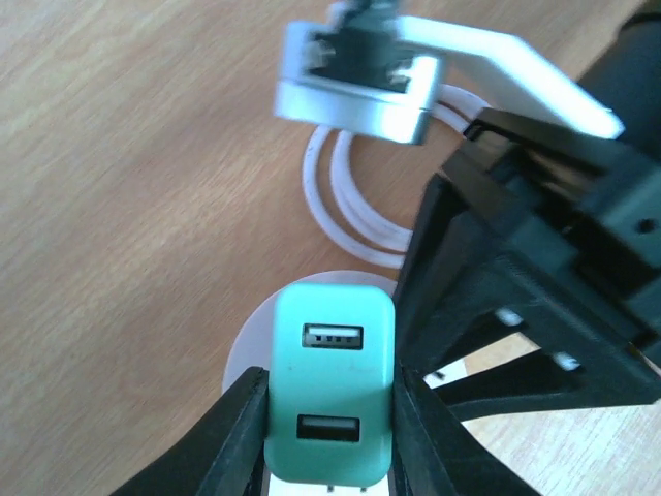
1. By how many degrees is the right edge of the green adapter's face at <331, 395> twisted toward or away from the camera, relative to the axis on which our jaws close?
1 deg toward
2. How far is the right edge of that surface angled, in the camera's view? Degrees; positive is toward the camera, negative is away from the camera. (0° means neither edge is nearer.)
1
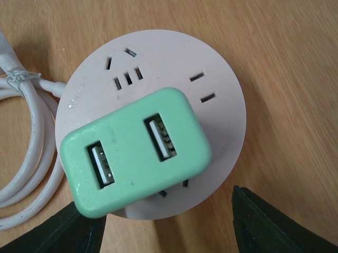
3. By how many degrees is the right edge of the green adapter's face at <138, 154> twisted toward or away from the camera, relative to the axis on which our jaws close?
8 deg toward
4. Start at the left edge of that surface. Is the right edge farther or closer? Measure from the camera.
Closer
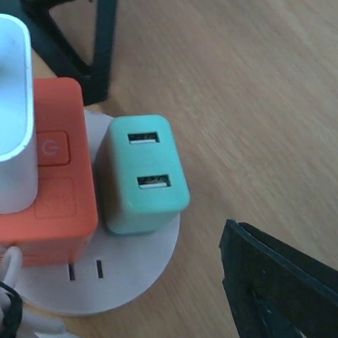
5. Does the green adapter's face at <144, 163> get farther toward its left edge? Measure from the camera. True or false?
False
